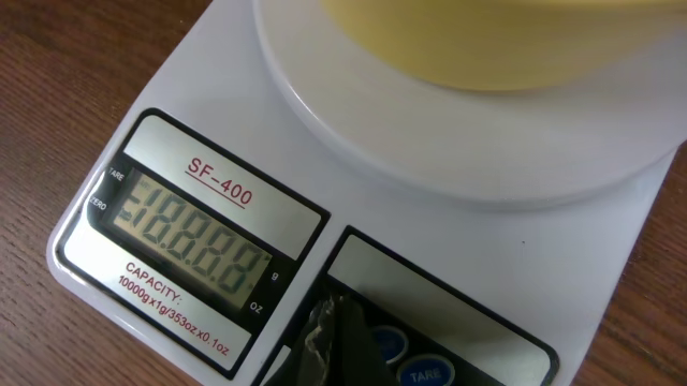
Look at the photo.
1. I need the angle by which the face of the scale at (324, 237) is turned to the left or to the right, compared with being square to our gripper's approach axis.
5 deg left
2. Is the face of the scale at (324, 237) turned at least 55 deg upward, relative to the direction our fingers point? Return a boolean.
False
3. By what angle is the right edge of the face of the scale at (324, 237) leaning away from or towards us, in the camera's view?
7 deg towards
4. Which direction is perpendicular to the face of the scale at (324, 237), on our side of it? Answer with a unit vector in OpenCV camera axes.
[-0.07, -0.12, -0.99]
